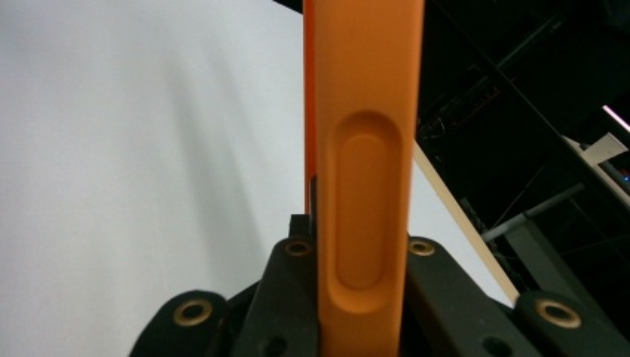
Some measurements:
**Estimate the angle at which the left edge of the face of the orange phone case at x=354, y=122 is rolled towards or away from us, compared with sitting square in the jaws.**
away by 2°

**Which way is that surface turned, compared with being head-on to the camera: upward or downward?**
down

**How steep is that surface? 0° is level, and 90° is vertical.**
70°

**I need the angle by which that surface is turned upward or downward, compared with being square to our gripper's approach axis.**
down by 2°

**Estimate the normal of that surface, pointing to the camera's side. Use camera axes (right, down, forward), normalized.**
[-0.04, 0.33, -0.94]

